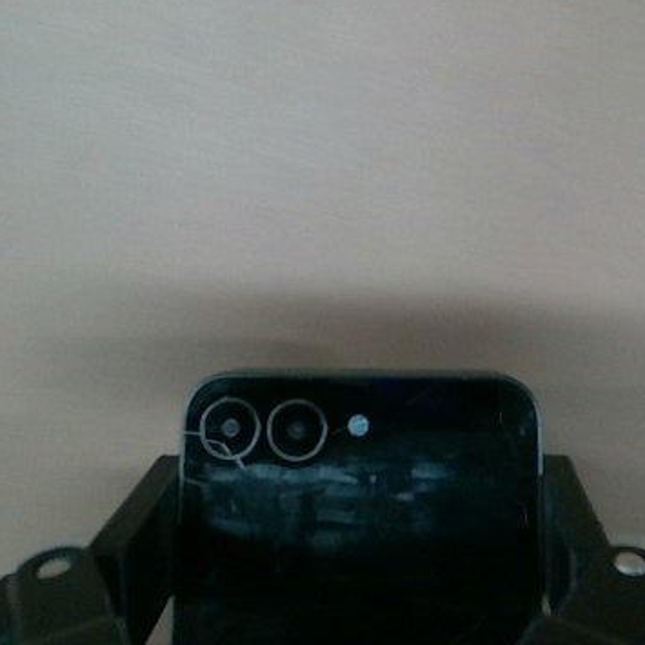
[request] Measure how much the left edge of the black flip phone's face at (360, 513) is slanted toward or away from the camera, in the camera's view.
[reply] Away by 3 degrees
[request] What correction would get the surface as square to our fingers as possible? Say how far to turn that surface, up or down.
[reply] Turn it down by 15 degrees
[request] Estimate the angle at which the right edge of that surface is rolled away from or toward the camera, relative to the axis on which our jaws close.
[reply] Away by 1 degree
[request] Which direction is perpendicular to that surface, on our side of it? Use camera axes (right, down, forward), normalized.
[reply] x=-0.10, y=-0.03, z=-0.99
